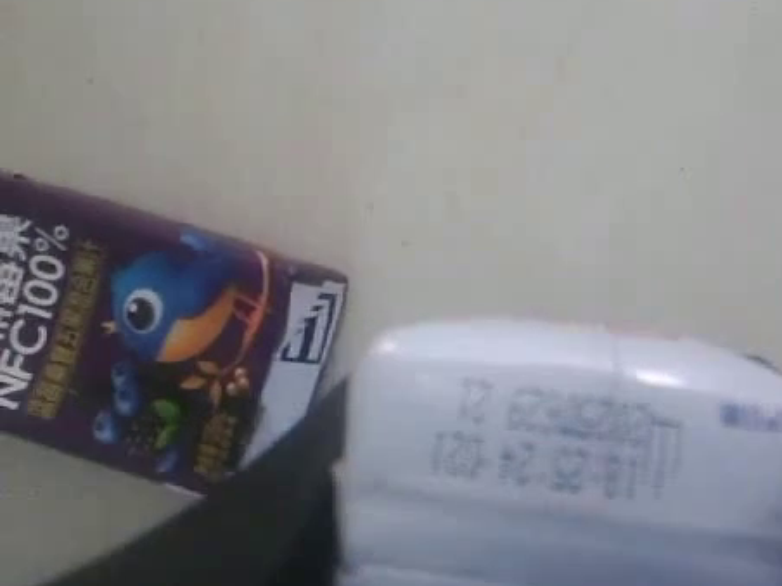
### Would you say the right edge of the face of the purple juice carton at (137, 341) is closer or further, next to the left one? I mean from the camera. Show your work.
Normal (right, down, forward): (-0.32, -0.07, -0.94)
Result: Closer

